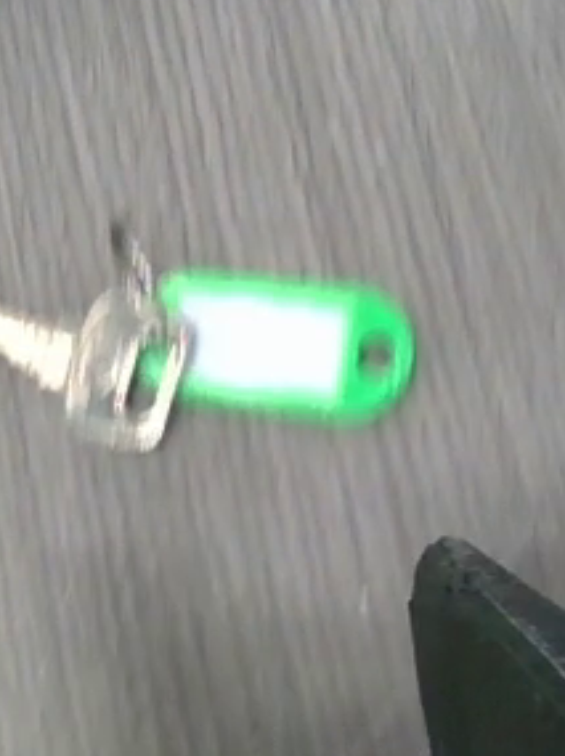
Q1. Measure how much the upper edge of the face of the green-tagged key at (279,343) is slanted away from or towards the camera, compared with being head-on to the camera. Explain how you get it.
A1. Normal (right, down, forward): [-0.20, -0.22, -0.95]
Result: 15° away from the camera.

